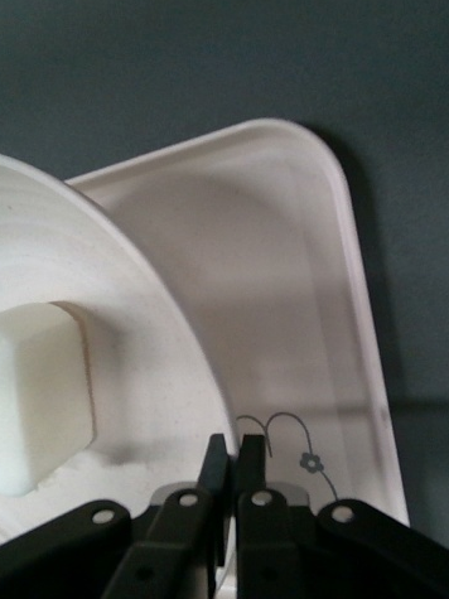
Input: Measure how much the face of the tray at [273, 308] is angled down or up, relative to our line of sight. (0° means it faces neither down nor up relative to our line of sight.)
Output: down by 12 degrees
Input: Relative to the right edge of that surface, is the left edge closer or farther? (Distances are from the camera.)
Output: farther
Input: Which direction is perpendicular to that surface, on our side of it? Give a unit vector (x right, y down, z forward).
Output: x=-0.45, y=0.18, z=-0.88
